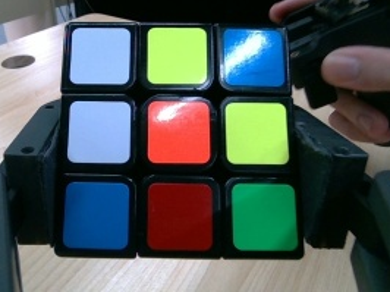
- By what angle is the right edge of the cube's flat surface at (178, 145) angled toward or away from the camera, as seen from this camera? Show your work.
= Normal (right, down, forward): x=0.17, y=-0.10, z=-0.98
Result: Away by 7°
